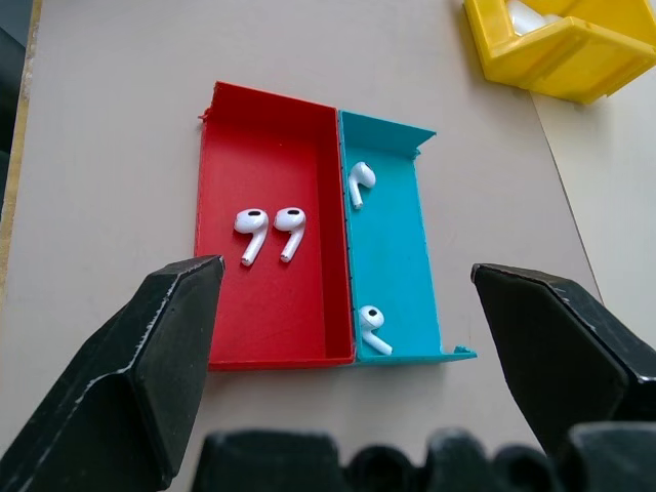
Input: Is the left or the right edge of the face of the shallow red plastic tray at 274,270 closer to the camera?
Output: Left.
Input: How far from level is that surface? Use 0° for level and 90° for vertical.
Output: 1°.
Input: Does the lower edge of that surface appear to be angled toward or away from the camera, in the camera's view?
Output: Toward.
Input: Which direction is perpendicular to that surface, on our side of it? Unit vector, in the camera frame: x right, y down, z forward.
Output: x=0.37, y=-0.36, z=-0.86
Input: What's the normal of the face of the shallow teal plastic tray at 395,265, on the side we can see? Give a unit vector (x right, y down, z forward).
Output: x=0.37, y=-0.35, z=-0.86
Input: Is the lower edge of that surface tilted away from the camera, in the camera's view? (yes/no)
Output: No.
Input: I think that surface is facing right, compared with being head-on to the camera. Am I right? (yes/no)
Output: Yes.
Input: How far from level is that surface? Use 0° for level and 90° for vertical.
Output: 1°.
